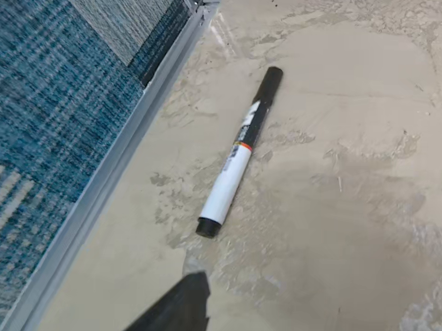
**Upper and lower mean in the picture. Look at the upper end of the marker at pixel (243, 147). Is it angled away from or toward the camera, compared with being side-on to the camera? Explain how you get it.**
Ends: upper (277, 67); lower (204, 237)
Axis, lower to upper (right, down, forward): x=0.38, y=-0.86, z=0.35
Result: away

